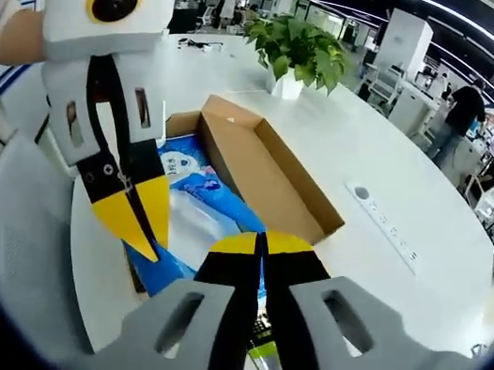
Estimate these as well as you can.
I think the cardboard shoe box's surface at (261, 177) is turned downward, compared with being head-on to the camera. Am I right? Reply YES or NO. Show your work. Normal (right, down, forward): x=0.59, y=-0.63, z=-0.50
Result: NO
